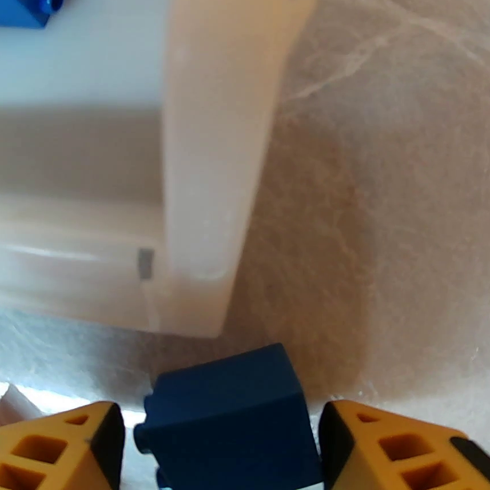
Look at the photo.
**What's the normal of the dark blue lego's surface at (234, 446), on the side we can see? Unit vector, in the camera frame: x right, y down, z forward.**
[0.07, 0.05, -1.00]

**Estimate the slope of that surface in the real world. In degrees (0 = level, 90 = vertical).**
3°.

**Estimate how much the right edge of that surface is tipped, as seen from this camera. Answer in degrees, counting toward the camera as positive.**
-3

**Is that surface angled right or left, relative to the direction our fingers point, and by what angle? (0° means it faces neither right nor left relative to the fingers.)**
Left by 1°.

